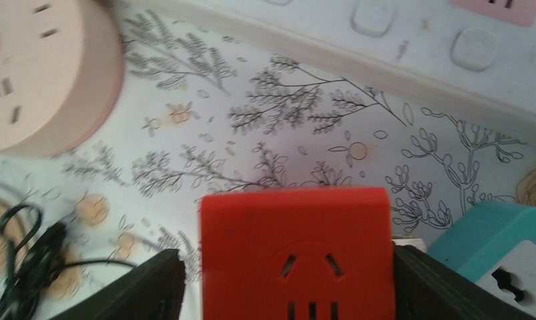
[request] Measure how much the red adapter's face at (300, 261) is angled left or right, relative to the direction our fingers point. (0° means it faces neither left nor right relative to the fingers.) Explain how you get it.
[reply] Normal (right, down, forward): x=-0.08, y=-0.08, z=-0.99
Fingers: x=0.08, y=-0.42, z=0.90
Result: Right by 1°.
